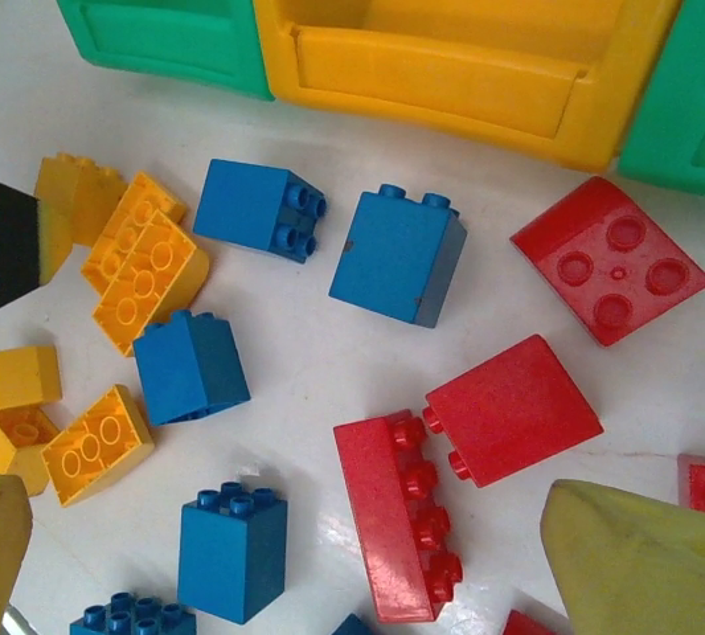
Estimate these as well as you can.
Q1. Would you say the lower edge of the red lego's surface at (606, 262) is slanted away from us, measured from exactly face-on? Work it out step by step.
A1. Normal (right, down, forward): (-0.40, -0.07, -0.91)
Result: Nope

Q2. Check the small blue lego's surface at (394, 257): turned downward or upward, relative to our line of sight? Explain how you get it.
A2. Normal (right, down, forward): (-0.35, -0.07, -0.93)
Result: Up

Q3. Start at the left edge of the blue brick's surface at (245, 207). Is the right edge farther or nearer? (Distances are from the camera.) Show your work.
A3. Normal (right, down, forward): (-0.36, -0.07, -0.93)
Result: Nearer

